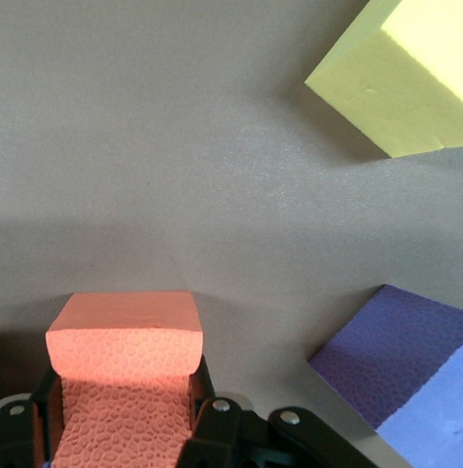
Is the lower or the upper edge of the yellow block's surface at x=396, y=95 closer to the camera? The upper edge
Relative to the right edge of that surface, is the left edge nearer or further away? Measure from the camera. Further away
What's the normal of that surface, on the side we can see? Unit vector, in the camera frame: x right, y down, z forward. x=-0.63, y=0.78, z=-0.06
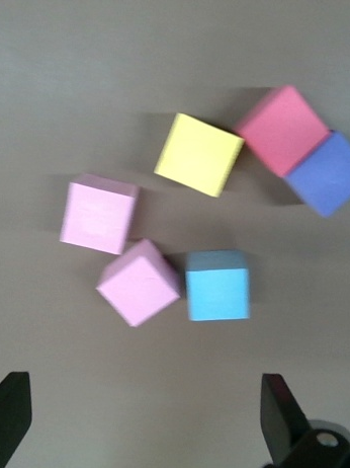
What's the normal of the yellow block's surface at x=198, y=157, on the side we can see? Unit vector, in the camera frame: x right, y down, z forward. x=0.01, y=0.30, z=-0.95
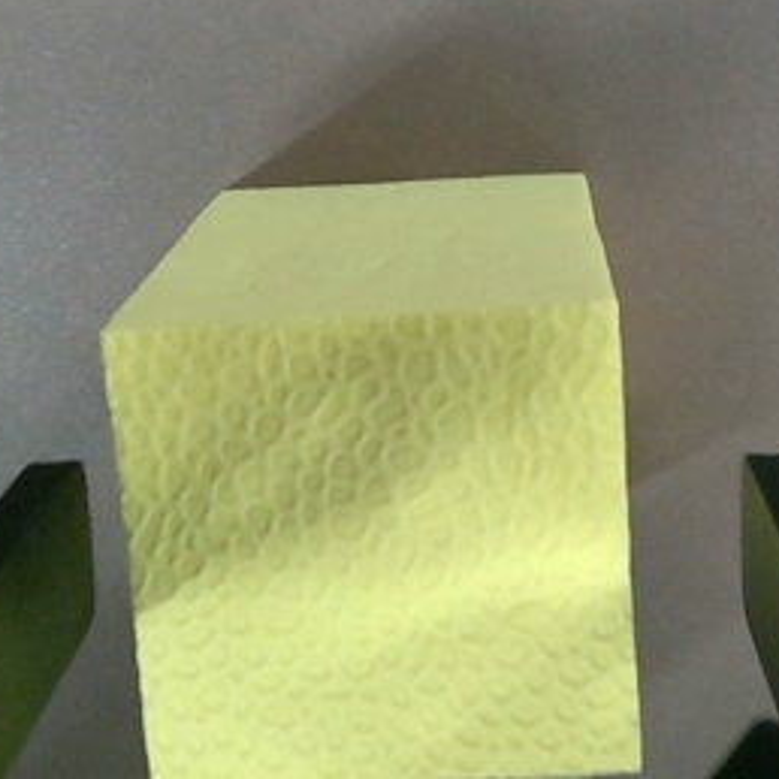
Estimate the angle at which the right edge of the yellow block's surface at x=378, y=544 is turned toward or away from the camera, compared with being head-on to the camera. 6° toward the camera
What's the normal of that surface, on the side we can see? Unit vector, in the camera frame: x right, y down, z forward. x=-0.09, y=0.41, z=-0.91
